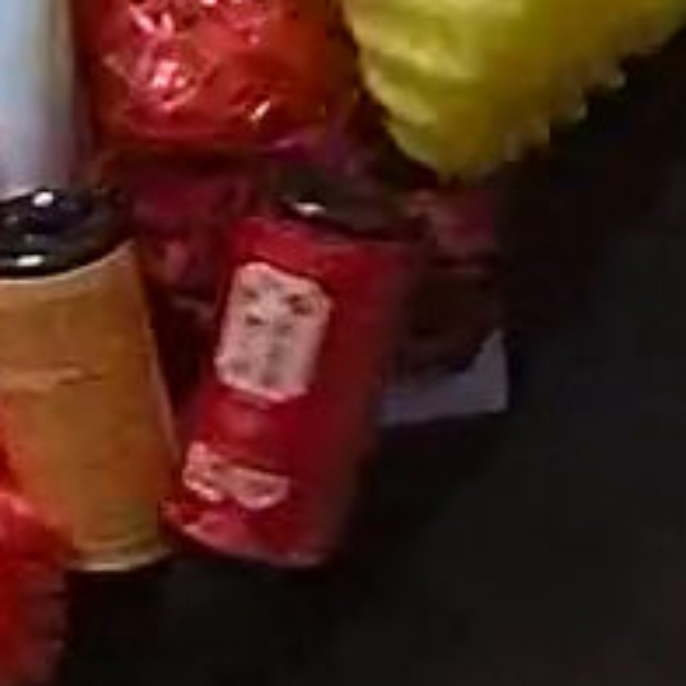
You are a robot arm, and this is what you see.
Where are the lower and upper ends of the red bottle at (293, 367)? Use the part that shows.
(244, 562) and (342, 171)
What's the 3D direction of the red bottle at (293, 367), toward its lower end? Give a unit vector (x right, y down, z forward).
[-0.22, 0.95, 0.21]
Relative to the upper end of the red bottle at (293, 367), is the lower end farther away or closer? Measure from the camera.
Farther away.
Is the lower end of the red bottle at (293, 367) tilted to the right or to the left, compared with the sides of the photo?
Left.
